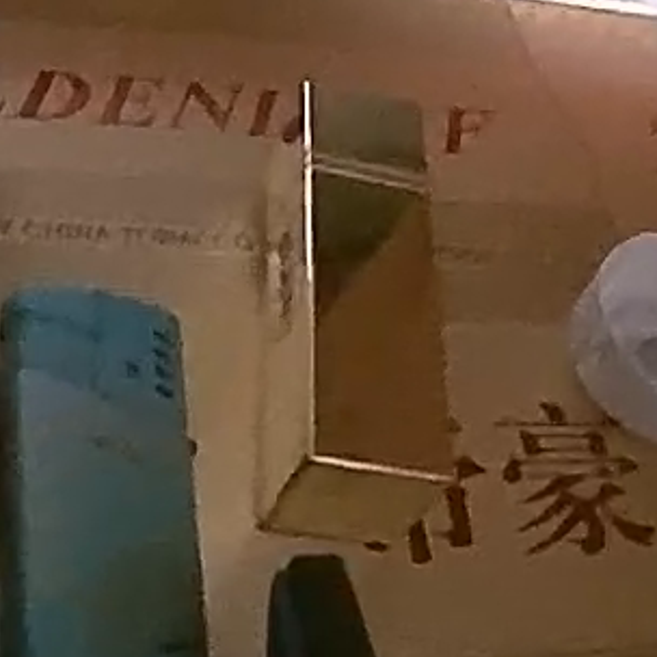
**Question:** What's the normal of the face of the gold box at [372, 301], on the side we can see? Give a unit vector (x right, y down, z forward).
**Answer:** [0.32, -0.54, -0.78]

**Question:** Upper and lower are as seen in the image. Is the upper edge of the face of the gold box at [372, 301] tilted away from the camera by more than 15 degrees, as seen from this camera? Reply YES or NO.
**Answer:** YES

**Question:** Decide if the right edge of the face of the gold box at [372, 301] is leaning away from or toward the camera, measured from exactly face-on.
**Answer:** Away from the camera.

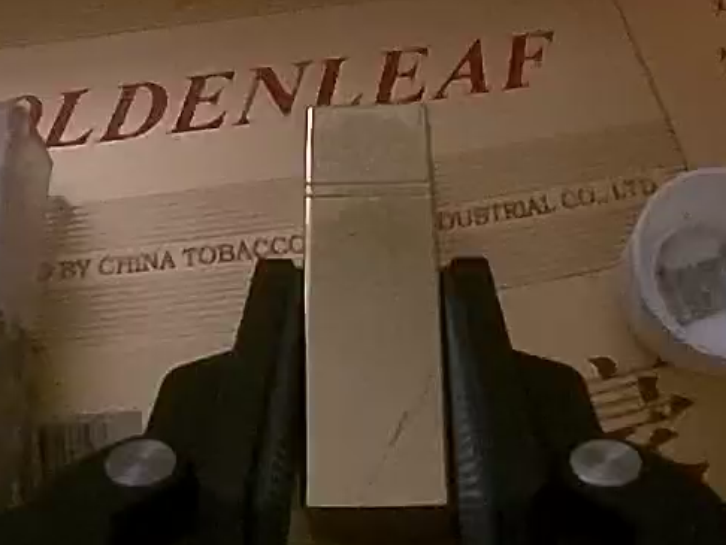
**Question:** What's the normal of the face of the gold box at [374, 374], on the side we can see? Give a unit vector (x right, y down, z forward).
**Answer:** [-0.04, -0.37, -0.93]

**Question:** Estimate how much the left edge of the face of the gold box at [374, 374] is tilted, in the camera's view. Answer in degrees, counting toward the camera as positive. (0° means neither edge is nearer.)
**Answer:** -2

